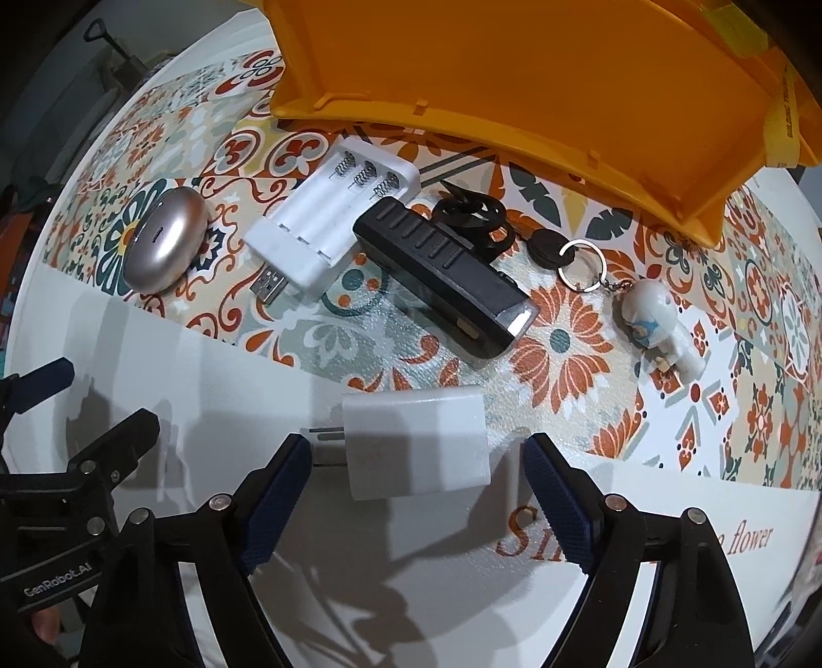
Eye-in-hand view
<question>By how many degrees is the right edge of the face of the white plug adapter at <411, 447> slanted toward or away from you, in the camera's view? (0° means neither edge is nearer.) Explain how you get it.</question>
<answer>Normal (right, down, forward): x=-0.02, y=-0.23, z=-0.97
Result: 1 degree toward me</answer>
